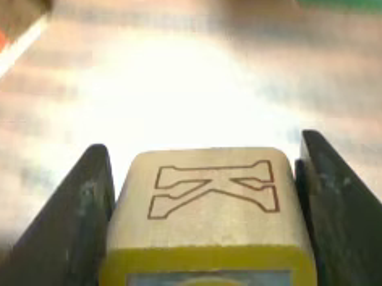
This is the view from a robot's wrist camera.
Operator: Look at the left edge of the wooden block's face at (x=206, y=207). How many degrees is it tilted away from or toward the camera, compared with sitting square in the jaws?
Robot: 3° away from the camera
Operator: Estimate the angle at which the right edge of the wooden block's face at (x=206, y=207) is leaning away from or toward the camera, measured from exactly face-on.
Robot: 3° toward the camera
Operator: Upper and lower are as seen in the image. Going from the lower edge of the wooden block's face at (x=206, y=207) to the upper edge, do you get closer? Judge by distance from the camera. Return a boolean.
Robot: False
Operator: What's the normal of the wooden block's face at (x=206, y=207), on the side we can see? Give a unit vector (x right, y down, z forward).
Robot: x=-0.05, y=-0.83, z=-0.56
